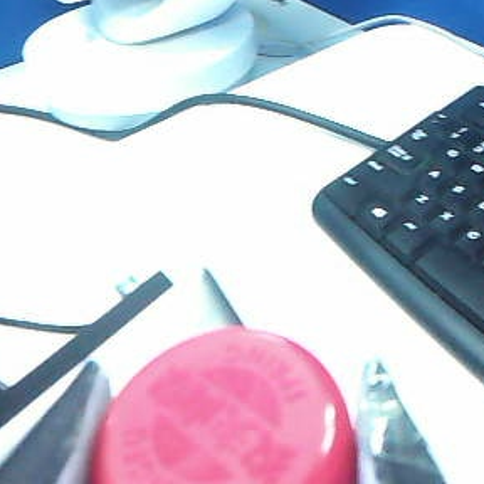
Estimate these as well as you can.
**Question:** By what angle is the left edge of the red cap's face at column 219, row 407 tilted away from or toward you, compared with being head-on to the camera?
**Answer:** away by 3°

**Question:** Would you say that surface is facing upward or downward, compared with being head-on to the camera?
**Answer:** up

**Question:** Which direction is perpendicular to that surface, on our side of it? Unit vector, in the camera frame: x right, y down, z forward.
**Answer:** (-0.02, -0.73, -0.68)

